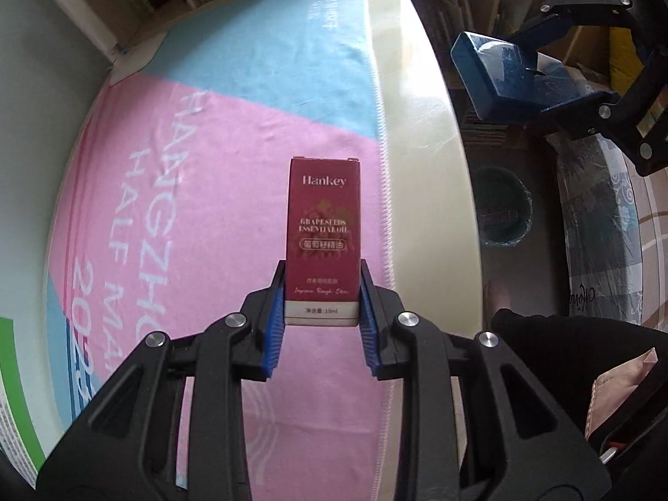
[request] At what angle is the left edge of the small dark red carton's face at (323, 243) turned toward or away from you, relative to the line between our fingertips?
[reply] toward by 1 degree
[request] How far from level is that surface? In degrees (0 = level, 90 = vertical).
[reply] 15 degrees
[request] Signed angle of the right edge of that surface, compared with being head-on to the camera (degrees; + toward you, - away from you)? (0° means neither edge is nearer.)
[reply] -2
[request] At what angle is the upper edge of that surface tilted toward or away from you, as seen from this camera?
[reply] away by 4 degrees
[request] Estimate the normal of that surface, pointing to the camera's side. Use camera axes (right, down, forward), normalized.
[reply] [0.07, -0.04, -1.00]
